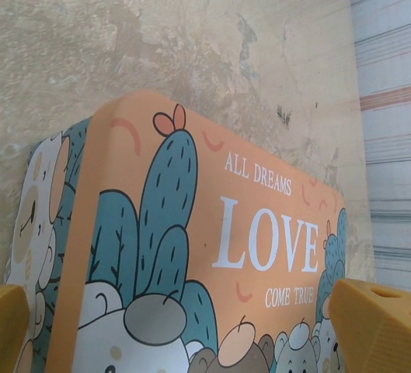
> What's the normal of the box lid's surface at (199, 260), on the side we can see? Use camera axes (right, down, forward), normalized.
x=0.76, y=-0.08, z=-0.64
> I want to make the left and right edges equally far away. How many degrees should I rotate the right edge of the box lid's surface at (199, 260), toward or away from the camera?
Turn it 49 degrees toward the camera.
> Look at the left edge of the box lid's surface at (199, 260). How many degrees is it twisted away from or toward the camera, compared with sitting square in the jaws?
45 degrees toward.
